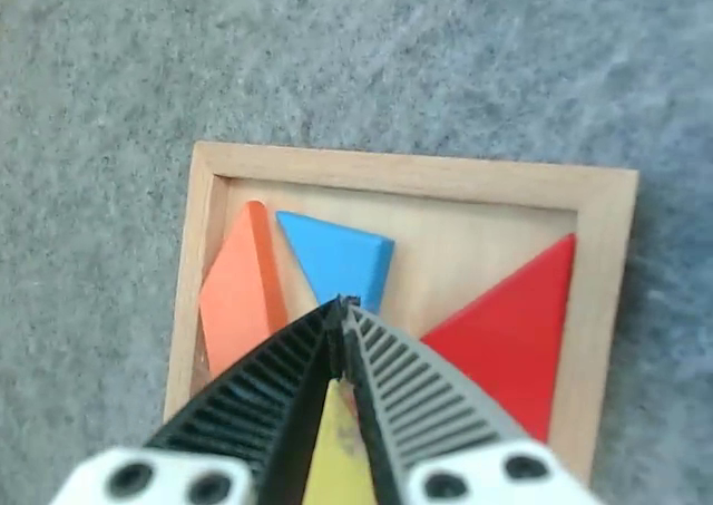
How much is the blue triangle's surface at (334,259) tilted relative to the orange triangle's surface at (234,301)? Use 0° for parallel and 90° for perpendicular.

1°

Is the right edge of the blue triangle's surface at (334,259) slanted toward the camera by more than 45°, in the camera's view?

nope

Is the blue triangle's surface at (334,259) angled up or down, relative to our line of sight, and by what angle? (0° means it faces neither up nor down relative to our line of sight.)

0°

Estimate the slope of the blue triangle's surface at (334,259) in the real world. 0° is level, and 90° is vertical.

3°

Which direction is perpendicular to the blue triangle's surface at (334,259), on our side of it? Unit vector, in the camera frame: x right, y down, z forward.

(-0.49, -0.01, -0.87)

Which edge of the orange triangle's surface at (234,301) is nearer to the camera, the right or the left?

the right edge

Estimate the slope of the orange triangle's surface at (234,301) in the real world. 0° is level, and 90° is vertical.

4°

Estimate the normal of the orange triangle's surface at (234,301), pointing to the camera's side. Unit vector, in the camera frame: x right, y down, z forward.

(-0.50, -0.02, -0.86)

